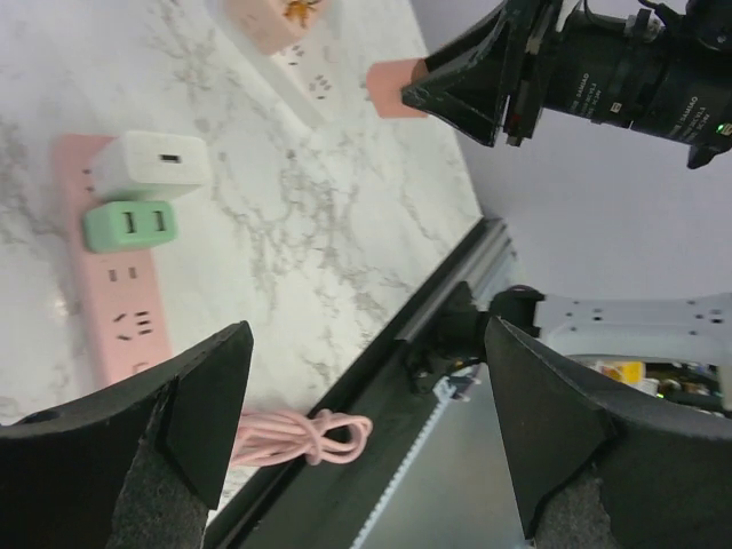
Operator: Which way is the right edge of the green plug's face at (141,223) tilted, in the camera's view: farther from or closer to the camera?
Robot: farther
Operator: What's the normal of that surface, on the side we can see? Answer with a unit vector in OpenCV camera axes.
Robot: x=0.75, y=-0.05, z=-0.66
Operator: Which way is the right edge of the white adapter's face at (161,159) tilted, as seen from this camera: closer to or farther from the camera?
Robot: farther
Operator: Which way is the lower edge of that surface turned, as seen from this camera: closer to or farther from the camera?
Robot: closer
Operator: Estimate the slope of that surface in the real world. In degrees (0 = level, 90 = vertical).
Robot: 1 deg
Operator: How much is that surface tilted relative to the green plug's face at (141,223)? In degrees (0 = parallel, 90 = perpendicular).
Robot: 4 deg
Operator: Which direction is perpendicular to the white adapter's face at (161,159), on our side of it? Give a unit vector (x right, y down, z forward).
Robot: x=0.76, y=-0.12, z=-0.64
